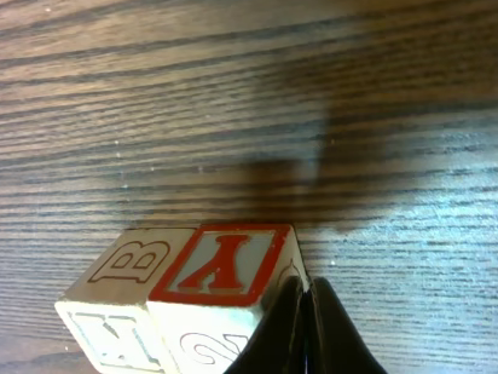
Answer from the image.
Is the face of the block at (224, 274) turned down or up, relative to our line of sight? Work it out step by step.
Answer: Normal (right, down, forward): [-0.25, -0.86, -0.45]
Result: Up
